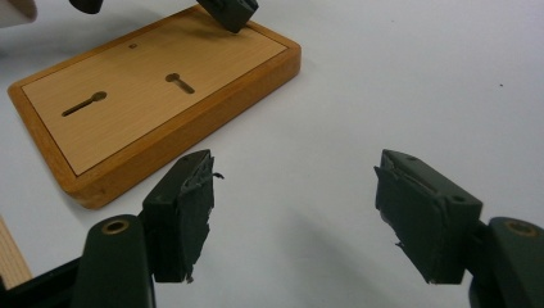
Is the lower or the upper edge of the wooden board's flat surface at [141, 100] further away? Upper
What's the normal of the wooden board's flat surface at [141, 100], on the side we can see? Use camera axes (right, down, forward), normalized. [-0.04, -0.59, -0.80]
